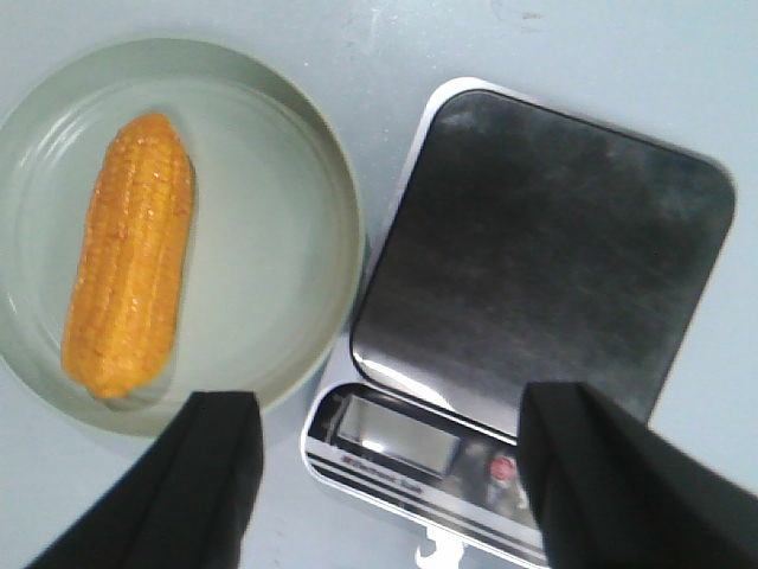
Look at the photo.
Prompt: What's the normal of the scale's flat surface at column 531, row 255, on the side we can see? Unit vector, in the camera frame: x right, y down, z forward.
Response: (-0.07, 0.04, -1.00)

